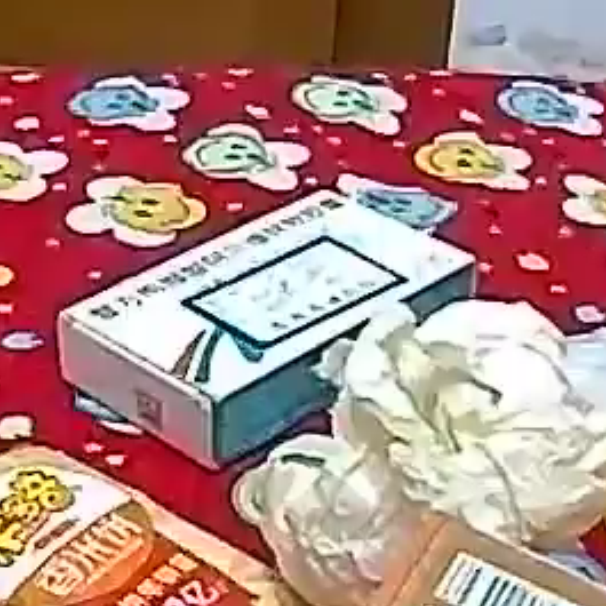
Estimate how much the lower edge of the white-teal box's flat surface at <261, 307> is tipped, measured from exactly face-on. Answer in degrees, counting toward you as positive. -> 58
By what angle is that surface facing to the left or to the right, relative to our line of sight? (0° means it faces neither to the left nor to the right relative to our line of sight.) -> Right by 4 deg
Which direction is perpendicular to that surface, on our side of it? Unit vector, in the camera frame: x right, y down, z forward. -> (0.05, -0.85, -0.53)
